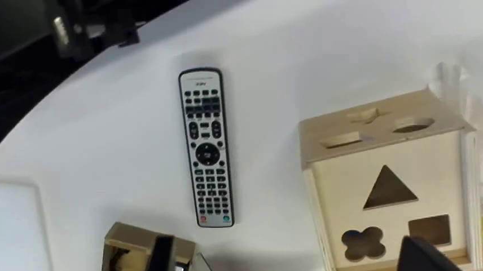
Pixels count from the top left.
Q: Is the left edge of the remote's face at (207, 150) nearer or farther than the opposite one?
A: farther
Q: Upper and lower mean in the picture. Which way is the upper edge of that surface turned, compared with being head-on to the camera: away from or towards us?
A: towards
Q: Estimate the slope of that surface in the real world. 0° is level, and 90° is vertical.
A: 1 degree
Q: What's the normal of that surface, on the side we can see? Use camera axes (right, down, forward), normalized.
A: (-0.09, 0.31, -0.95)
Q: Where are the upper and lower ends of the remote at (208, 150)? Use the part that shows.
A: (199, 68) and (216, 228)
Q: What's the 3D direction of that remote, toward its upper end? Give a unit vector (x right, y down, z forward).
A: (-0.07, -0.95, -0.31)
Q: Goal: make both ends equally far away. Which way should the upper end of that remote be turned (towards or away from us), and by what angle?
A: turn it away from us by 20 degrees
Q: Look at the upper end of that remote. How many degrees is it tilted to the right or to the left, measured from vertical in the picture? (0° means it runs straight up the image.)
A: left by 6 degrees
